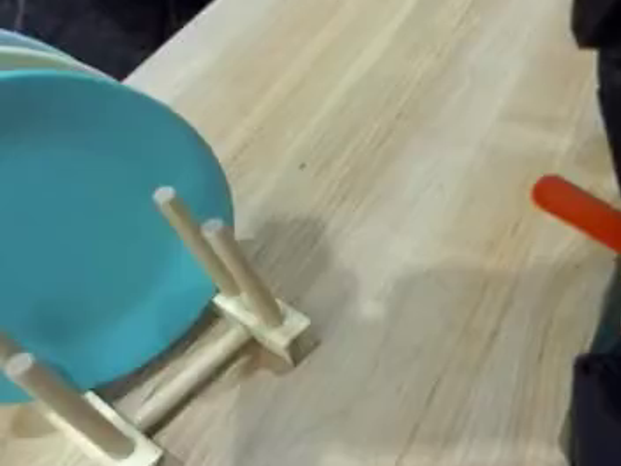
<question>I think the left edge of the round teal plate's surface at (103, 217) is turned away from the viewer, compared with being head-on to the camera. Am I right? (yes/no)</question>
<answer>no</answer>
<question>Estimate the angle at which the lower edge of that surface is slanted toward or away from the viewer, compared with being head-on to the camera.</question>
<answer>away by 21 deg</answer>
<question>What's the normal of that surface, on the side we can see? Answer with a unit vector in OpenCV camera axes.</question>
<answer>(0.54, 0.36, -0.76)</answer>
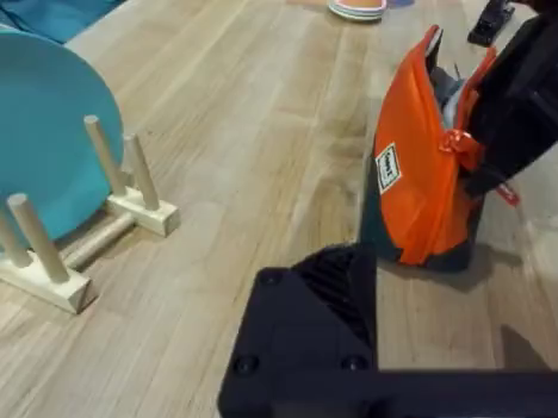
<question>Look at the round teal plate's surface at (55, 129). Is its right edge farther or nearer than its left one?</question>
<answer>farther</answer>
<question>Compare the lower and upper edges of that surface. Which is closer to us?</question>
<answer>upper</answer>
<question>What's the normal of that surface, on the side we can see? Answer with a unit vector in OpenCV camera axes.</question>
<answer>(0.80, 0.30, -0.52)</answer>
